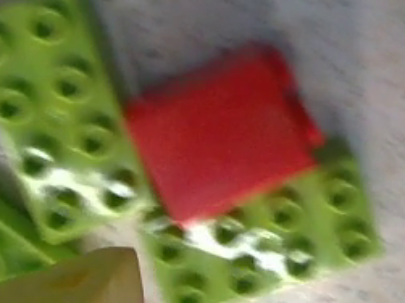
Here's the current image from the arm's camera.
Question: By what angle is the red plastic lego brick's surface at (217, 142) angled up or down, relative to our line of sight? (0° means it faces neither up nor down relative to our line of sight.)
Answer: 17° down

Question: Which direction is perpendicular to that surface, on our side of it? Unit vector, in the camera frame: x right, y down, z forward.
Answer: x=-0.04, y=0.31, z=-0.95

